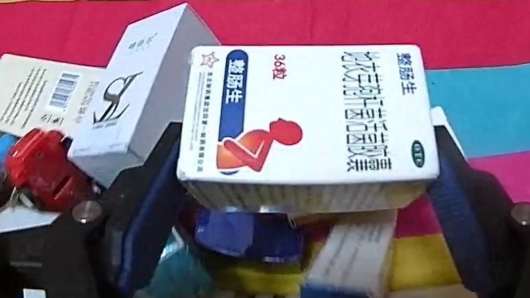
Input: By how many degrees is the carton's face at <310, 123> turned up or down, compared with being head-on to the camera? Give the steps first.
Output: Normal (right, down, forward): (-0.09, -0.33, -0.94)
Result: up by 23 deg
